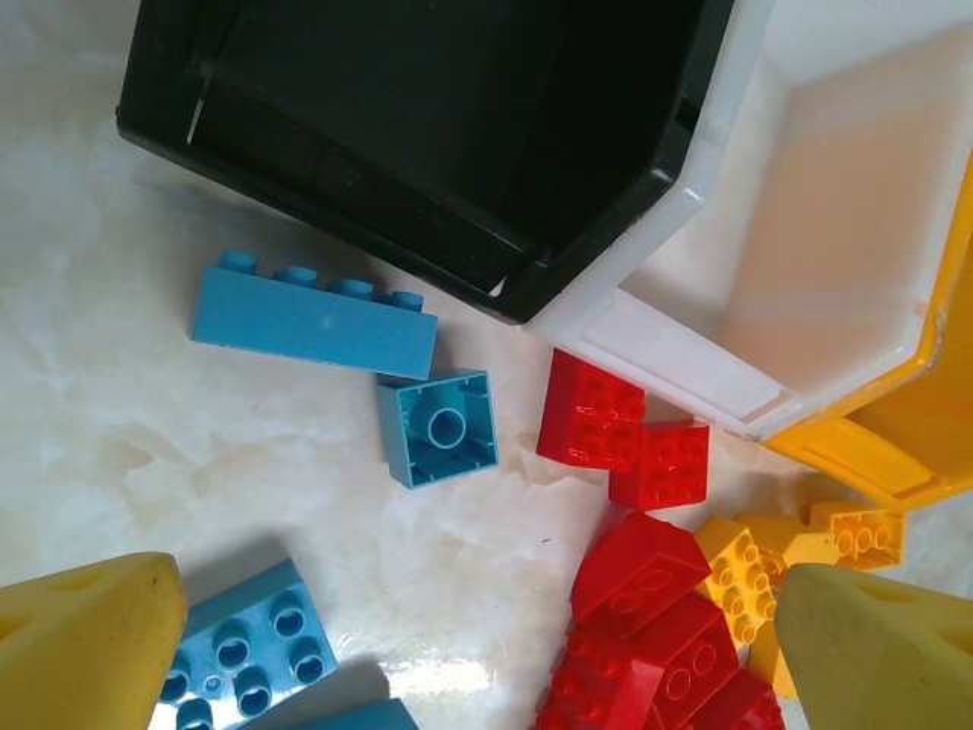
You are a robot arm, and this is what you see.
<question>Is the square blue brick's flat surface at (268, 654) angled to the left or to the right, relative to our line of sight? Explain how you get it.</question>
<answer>Normal (right, down, forward): x=0.46, y=0.00, z=-0.89
Result: right</answer>
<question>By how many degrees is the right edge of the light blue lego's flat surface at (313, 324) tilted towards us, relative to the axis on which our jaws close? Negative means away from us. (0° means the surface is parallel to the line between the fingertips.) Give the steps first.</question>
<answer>Normal (right, down, forward): x=0.47, y=0.05, z=-0.88
Line between the fingertips: x=1.00, y=0.01, z=0.01
Result: -28</answer>
